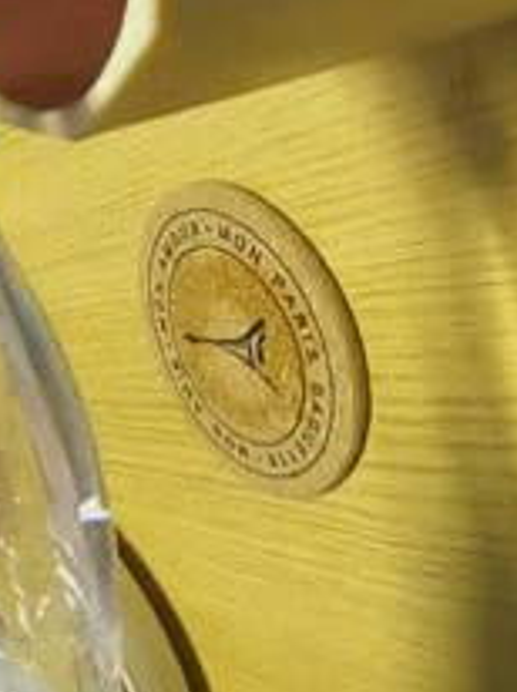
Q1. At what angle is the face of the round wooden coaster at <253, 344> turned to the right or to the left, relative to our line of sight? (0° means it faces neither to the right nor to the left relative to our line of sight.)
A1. to the left by 53 degrees

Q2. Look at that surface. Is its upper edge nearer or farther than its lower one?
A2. nearer

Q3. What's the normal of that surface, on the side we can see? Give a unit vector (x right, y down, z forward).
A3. (-0.77, 0.28, -0.58)

